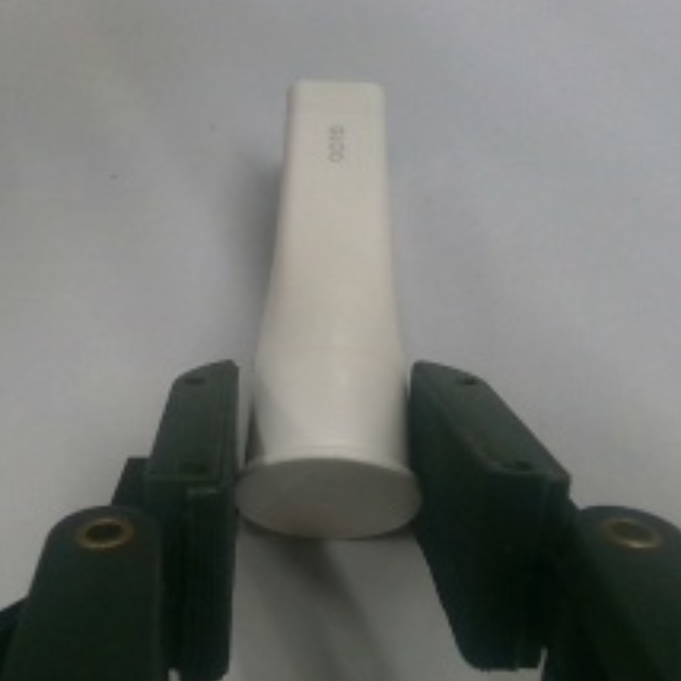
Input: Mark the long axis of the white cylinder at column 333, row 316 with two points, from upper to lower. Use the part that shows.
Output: column 335, row 83 and column 330, row 537
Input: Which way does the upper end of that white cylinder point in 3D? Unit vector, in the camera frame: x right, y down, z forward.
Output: (0.00, -0.79, 0.61)
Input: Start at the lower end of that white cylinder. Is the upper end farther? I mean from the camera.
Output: yes
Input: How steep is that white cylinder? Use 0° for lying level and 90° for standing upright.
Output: 2 degrees
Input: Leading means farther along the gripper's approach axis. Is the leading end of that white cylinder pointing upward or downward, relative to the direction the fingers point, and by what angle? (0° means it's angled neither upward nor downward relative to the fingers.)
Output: 38 degrees up
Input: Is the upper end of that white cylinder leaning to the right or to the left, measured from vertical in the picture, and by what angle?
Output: 1 degree right
